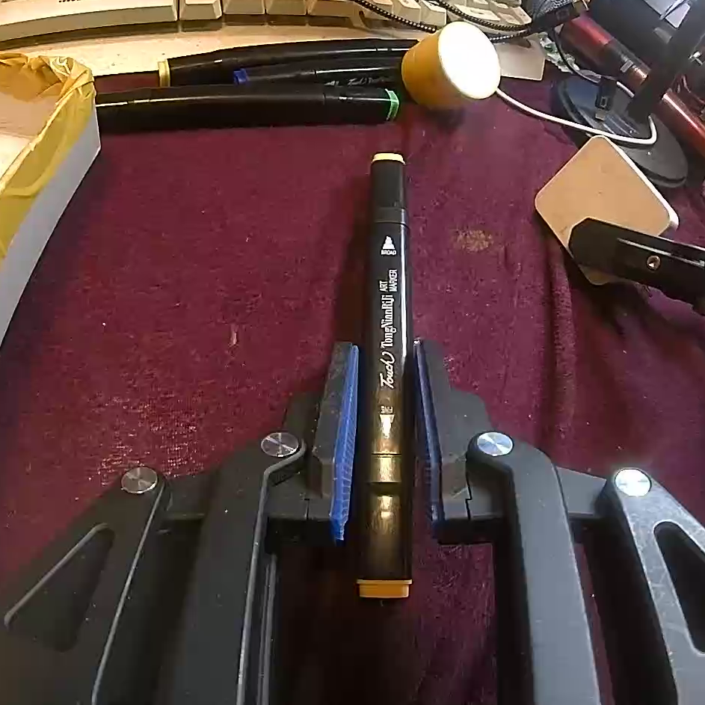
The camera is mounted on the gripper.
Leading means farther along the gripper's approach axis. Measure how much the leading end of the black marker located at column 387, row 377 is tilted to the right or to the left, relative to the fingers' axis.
To the right by 2°
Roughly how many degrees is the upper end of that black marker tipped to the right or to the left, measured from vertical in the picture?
To the right by 1°
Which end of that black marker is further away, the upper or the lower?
The upper end
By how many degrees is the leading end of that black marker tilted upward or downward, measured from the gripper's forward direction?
Upward by 33°
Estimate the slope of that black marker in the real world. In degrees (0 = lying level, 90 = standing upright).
2°
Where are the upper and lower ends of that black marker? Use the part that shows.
column 390, row 153 and column 382, row 598
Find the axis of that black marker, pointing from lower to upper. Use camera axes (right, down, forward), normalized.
(0.06, -0.89, 0.46)
